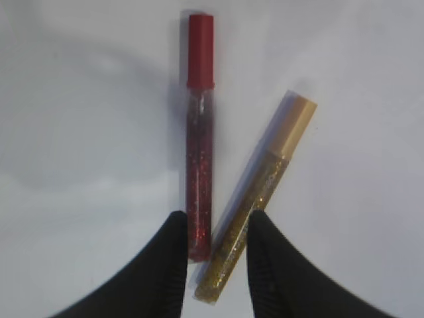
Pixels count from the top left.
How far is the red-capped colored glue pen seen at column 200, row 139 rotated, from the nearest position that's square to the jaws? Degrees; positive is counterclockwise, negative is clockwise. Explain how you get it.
Ends: upper column 200, row 14; lower column 199, row 261
Axis, lower to upper (right, down, forward): [0.02, -0.95, -0.30]
Fingers: [0.01, -0.39, 0.92]
Result: 0

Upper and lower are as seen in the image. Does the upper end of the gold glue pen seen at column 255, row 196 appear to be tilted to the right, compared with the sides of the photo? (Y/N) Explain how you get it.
Ends: upper column 303, row 97; lower column 204, row 302
Result: Y

